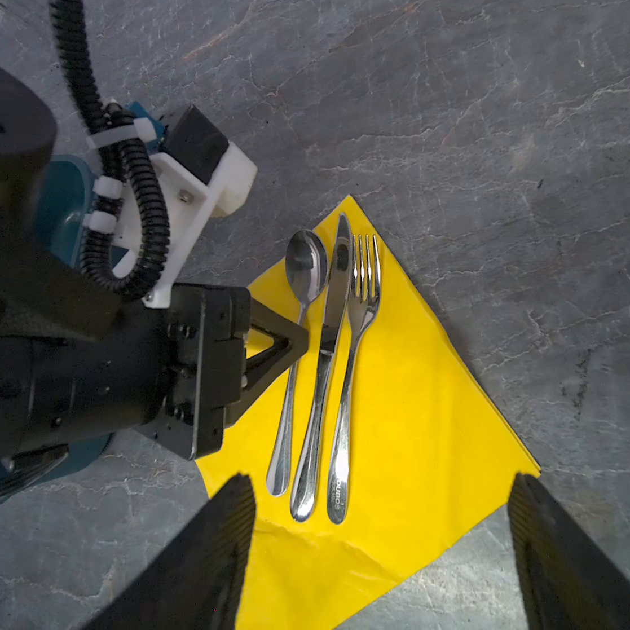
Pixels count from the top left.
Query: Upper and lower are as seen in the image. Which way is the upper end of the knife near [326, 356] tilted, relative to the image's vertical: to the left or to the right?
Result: To the right
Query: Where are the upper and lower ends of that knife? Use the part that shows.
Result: [349, 214] and [300, 521]
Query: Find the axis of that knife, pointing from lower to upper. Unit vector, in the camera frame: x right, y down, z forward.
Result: x=0.17, y=-0.98, z=0.06
